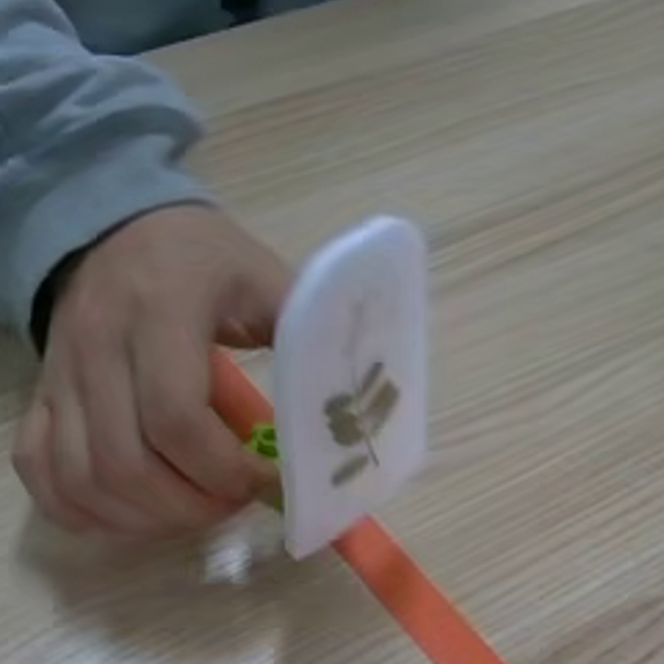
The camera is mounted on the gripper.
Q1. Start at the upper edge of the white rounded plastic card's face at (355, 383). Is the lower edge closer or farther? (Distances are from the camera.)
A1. Farther.

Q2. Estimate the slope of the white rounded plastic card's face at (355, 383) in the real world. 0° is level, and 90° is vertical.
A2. 78°.

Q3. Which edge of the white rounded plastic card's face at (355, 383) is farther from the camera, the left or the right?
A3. Right.

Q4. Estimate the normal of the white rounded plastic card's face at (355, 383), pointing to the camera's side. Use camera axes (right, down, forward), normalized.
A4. x=0.76, y=0.31, z=-0.57

